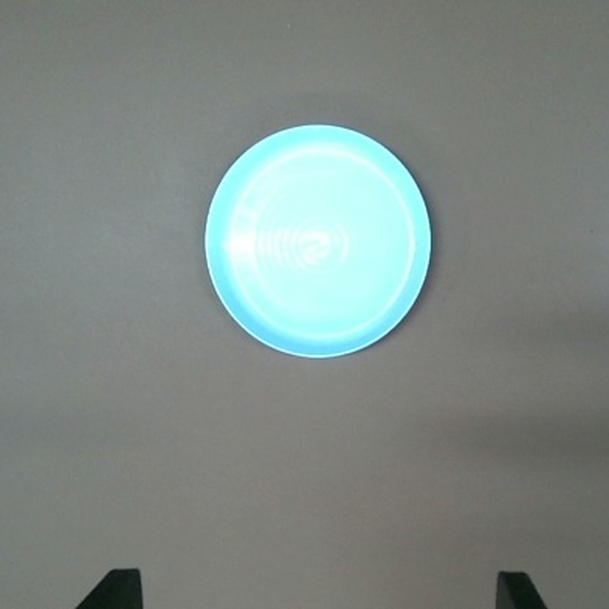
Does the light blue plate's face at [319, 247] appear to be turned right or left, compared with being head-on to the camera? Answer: Left
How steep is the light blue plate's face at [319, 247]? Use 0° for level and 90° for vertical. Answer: 1 degree
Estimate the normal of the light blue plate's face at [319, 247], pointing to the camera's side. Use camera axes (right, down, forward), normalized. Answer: x=-0.17, y=0.07, z=-0.98
